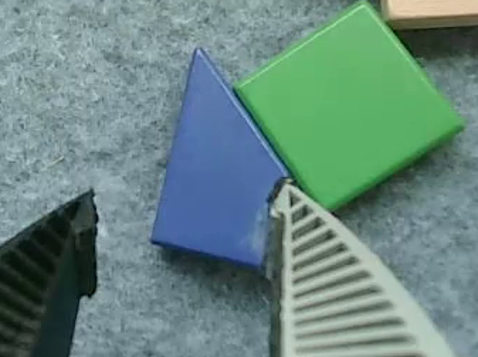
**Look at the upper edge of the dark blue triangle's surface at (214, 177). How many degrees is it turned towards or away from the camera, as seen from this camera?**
Away by 4 deg.

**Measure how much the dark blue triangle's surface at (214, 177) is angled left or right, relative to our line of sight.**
Left by 8 deg.

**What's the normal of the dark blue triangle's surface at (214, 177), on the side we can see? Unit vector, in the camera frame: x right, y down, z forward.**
[-0.10, -0.07, -0.99]

